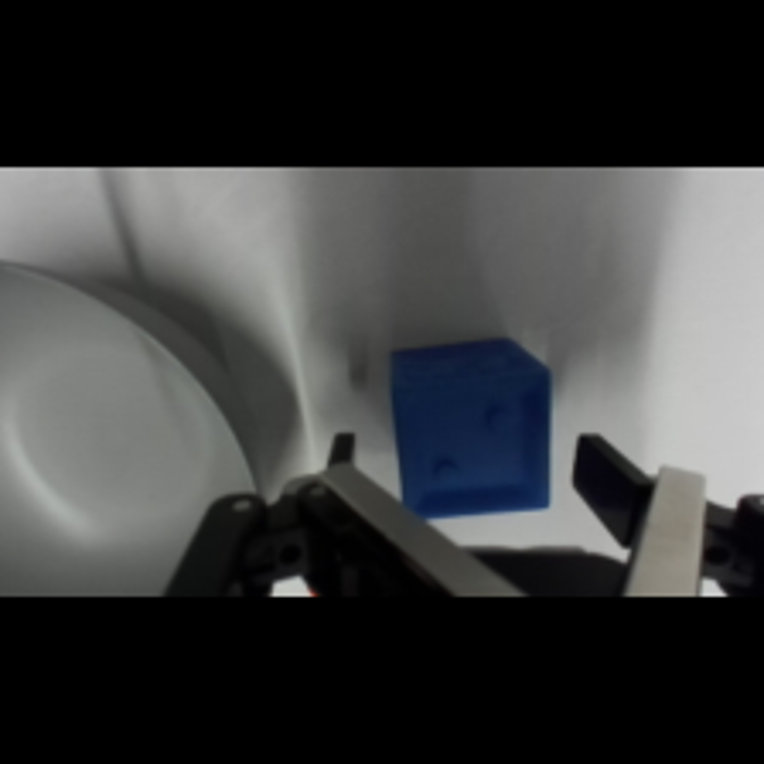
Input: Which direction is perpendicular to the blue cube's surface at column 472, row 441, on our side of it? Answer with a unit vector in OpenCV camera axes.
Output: (-0.02, 0.28, -0.96)
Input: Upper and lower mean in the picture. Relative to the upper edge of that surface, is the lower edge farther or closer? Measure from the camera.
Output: Farther.
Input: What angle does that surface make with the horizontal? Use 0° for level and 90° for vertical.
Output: 1 degree.
